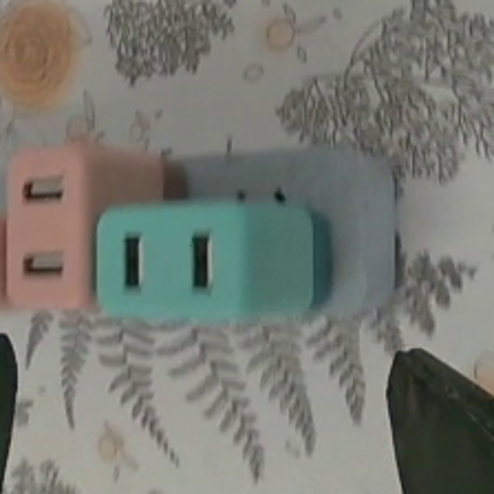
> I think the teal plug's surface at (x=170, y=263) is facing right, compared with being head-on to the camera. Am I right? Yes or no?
No
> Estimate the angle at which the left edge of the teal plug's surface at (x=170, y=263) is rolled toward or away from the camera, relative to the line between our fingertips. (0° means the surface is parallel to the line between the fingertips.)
29° away from the camera
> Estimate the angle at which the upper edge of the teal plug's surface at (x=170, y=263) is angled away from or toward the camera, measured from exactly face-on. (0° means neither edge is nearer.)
1° away from the camera
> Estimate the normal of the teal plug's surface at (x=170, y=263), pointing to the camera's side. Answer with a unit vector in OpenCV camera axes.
x=-0.45, y=-0.03, z=-0.89
